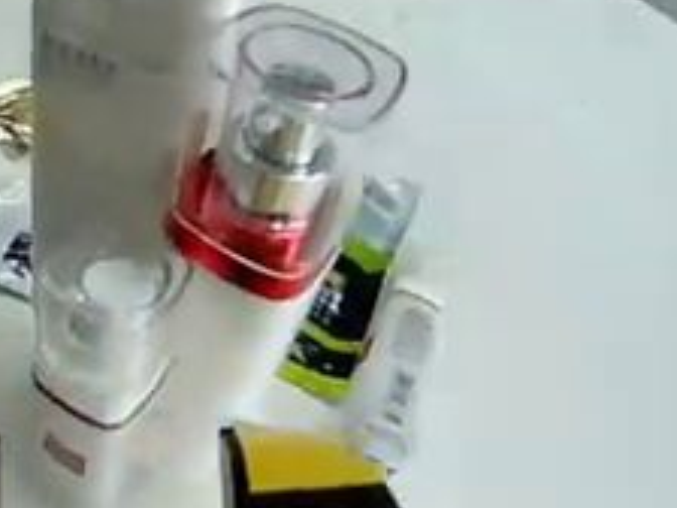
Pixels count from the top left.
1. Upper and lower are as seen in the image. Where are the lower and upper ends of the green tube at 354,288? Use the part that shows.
306,392 and 395,181
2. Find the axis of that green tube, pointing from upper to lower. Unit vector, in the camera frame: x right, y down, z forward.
(-0.29, 0.62, -0.73)
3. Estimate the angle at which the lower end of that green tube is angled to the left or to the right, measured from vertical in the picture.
Left by 23°
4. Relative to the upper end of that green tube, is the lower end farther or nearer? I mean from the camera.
Nearer
